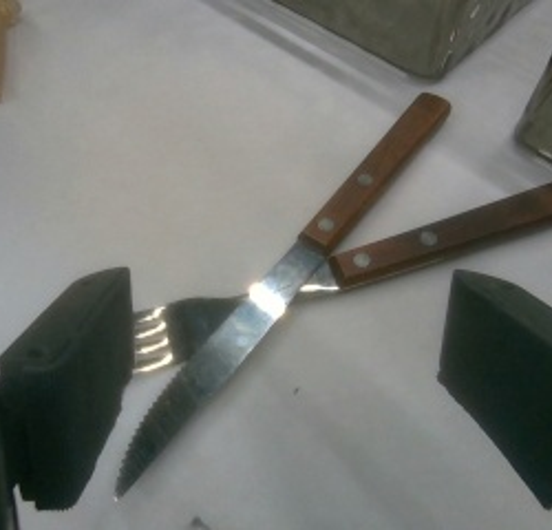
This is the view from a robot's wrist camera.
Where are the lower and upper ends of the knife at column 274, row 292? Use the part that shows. column 108, row 487 and column 440, row 96
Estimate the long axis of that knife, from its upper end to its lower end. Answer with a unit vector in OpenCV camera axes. x=-0.62, y=0.71, z=-0.34
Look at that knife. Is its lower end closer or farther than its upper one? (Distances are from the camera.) closer
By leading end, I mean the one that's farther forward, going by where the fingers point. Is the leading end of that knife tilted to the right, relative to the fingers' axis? yes
